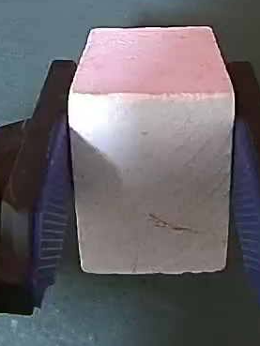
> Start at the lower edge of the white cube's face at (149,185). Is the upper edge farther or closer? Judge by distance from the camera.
closer
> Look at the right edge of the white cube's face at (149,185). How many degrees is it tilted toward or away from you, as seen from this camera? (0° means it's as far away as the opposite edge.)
2 degrees toward me
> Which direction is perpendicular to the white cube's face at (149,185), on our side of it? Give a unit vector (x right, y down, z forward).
(-0.05, 0.57, -0.82)
